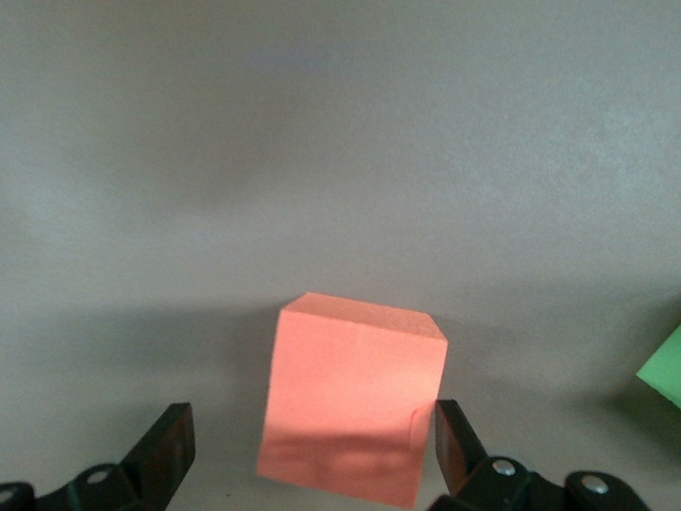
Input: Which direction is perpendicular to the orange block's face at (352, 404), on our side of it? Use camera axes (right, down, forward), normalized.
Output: (-0.12, 0.01, -0.99)
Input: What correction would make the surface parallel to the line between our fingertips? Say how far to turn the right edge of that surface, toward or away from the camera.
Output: turn it 7° away from the camera
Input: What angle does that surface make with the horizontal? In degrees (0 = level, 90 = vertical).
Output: 2°
